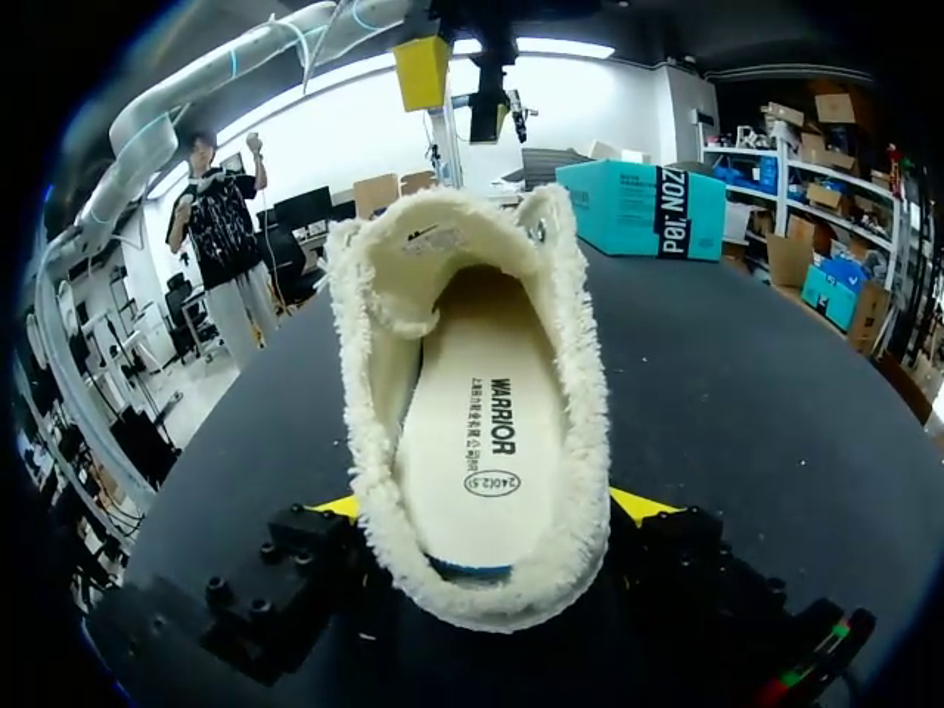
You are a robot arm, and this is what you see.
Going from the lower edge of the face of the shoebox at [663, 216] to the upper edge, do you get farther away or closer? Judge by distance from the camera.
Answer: closer
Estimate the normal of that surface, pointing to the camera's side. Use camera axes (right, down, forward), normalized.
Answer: x=-0.04, y=0.54, z=-0.84
